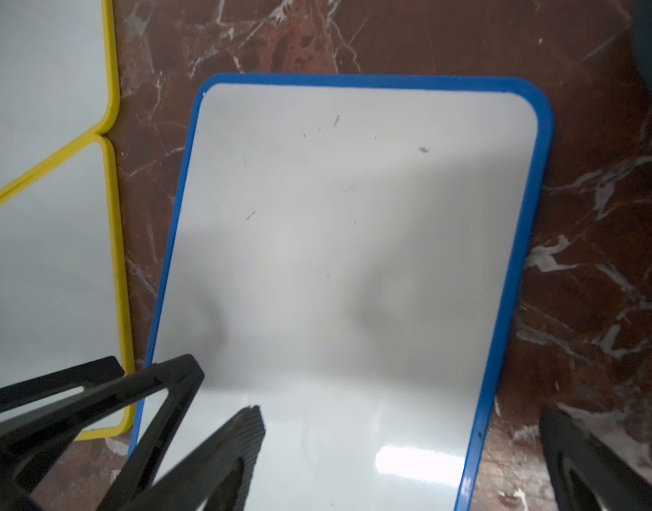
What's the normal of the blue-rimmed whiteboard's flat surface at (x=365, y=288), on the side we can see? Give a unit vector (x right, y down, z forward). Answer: (-0.55, -0.05, -0.83)
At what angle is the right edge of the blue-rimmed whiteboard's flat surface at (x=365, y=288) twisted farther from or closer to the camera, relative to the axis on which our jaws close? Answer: closer by 19 degrees
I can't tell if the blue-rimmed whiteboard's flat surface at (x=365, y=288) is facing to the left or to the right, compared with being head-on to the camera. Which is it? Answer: left
